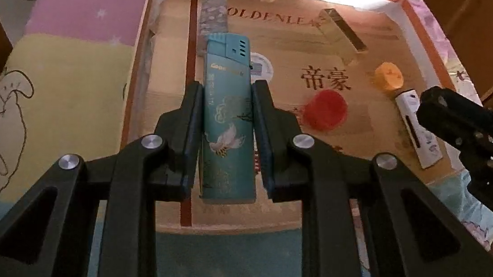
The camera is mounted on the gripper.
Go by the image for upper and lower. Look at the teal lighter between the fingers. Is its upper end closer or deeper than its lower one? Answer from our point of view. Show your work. Ends: upper (228, 32); lower (226, 204)
Axis, lower to upper (right, down, forward): (-0.01, -0.98, 0.21)
Result: deeper
